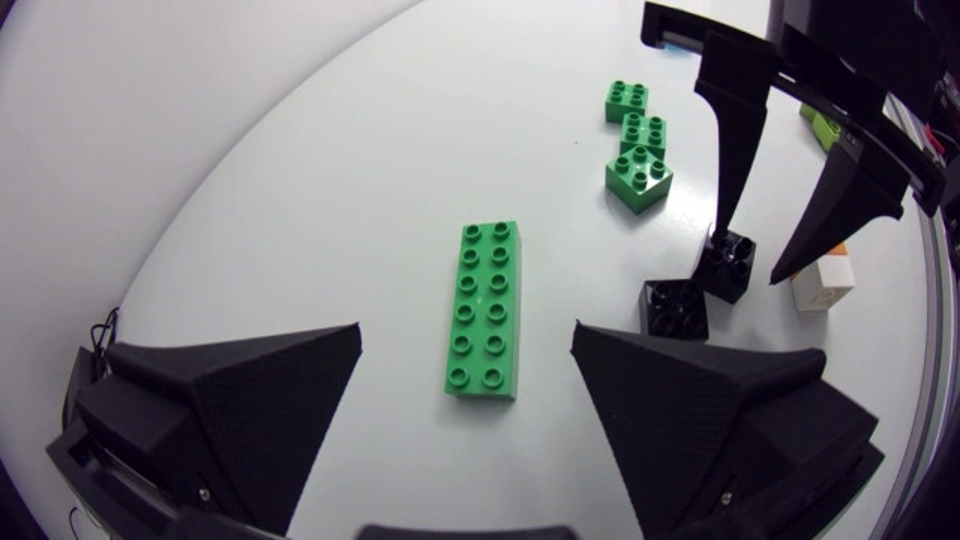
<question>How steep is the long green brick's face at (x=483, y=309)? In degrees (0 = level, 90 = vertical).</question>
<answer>2°</answer>
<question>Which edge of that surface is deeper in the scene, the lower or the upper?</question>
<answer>upper</answer>
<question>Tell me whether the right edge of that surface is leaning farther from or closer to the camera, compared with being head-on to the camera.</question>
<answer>closer</answer>
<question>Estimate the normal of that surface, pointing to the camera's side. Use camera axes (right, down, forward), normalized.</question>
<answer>(-0.23, -0.48, -0.85)</answer>
